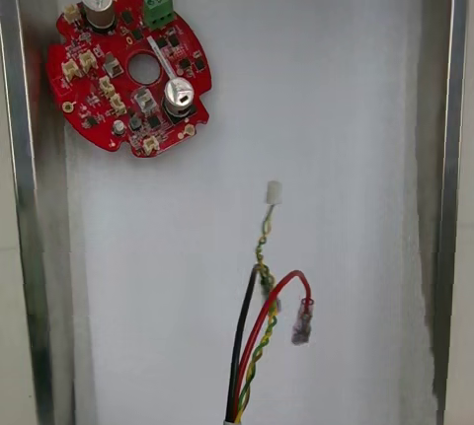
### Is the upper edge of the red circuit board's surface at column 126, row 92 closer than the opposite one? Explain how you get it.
Normal (right, down, forward): x=0.22, y=-0.19, z=-0.96
Result: no

